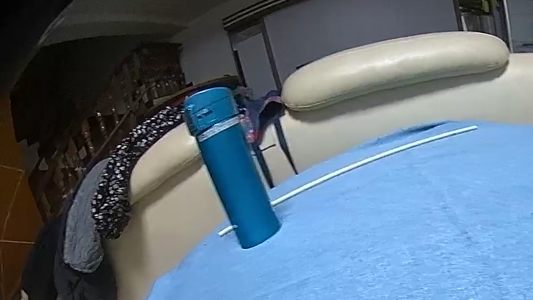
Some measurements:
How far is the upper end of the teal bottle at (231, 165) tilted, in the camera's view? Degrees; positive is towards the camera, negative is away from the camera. 7
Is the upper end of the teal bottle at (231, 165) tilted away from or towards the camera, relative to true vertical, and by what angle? Towards the camera by 1 deg.
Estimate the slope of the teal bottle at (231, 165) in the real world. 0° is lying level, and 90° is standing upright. 88 deg.
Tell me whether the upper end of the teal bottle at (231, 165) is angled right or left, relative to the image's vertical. Left.
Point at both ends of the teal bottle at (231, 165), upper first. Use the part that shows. (206, 86) and (261, 243)
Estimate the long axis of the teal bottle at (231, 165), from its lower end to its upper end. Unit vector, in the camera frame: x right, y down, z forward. x=-0.34, y=-0.93, z=-0.11
